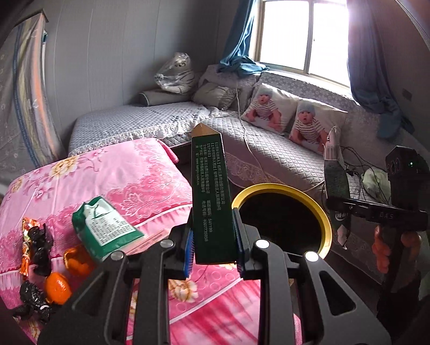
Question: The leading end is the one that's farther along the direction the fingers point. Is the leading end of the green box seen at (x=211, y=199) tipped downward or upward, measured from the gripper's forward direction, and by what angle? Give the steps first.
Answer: Ends: upper (x=206, y=133); lower (x=216, y=264)
Axis, lower to upper (right, down, forward): (-0.08, -0.87, 0.49)
Fingers: (-0.01, -0.28, 0.96)
Result: 44° upward

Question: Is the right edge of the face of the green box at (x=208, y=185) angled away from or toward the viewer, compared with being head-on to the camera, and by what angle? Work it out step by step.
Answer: Normal (right, down, forward): (-0.07, -0.50, -0.86)
Result: 6° toward the viewer

